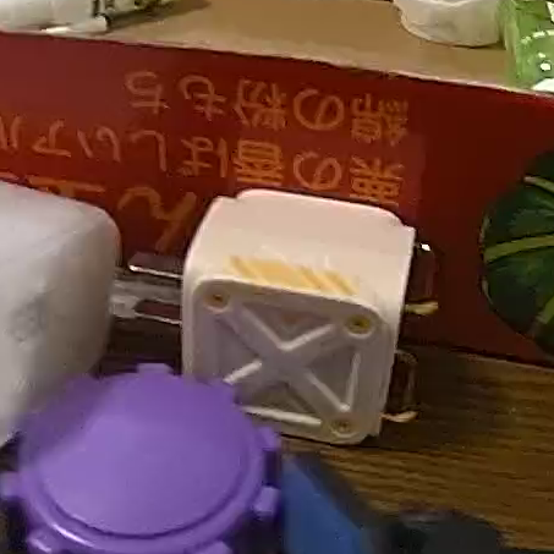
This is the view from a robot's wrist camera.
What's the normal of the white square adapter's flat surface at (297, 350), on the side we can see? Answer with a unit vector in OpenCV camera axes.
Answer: (-0.21, 0.57, -0.79)
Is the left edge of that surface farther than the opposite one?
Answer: Yep
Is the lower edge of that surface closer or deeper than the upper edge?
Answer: Deeper
